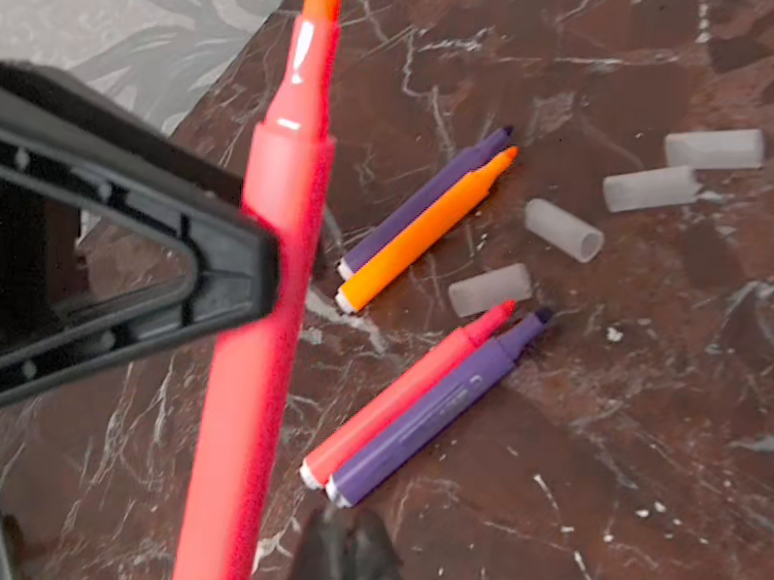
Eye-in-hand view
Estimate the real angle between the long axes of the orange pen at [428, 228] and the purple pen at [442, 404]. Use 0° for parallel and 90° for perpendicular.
1°
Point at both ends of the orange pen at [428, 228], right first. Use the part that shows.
[516, 148] and [341, 307]
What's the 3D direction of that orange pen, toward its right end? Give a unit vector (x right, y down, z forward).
x=0.77, y=-0.64, z=-0.09
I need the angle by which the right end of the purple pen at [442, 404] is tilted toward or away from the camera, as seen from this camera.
toward by 8°
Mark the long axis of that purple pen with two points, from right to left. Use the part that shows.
[549, 311] and [331, 500]
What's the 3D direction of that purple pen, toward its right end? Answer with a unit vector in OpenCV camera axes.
x=0.77, y=-0.63, z=-0.11
